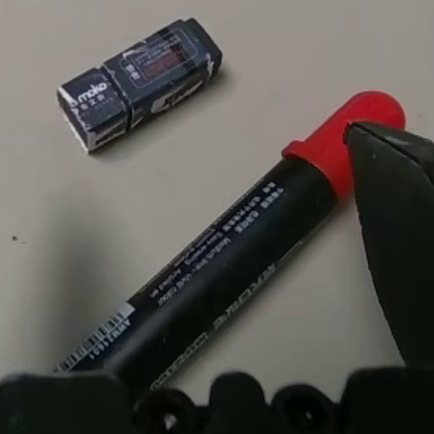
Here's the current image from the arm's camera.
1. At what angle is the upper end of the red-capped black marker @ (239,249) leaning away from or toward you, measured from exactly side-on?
18° away from me
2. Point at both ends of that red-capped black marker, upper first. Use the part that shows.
(387,93) and (87,406)
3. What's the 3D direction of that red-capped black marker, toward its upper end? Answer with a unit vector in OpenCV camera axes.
x=0.68, y=-0.68, z=0.29
